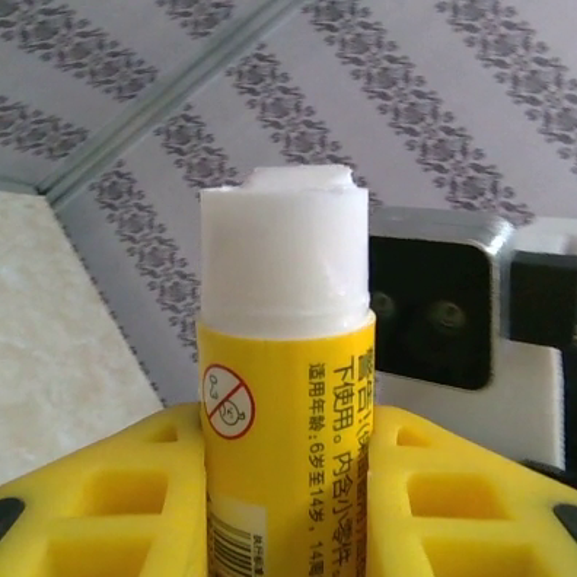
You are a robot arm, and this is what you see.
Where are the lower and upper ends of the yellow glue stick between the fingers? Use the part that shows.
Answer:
(290, 576) and (285, 165)
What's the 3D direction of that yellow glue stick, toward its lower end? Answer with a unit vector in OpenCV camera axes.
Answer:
[0.01, 0.99, 0.14]
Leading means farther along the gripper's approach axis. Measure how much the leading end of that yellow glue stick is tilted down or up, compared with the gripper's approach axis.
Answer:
66 degrees up
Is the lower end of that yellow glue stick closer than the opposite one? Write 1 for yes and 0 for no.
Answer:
0
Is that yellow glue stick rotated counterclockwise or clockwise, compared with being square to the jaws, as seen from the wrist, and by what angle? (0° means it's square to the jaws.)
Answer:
1 degree counterclockwise
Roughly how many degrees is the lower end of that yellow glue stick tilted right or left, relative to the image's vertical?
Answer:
1 degree right
